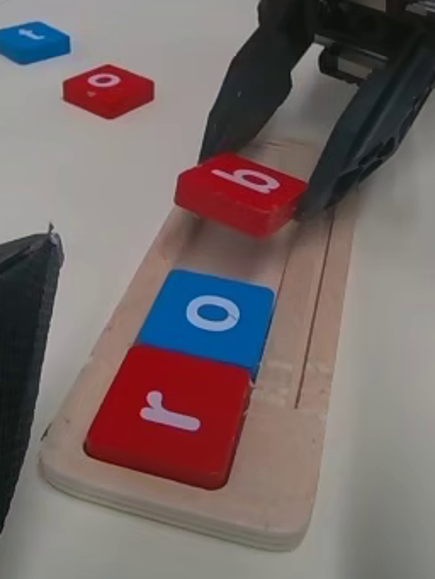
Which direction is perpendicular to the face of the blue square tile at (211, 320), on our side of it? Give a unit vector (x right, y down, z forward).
[0.07, -0.76, -0.65]
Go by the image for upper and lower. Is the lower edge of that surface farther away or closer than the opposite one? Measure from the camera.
closer
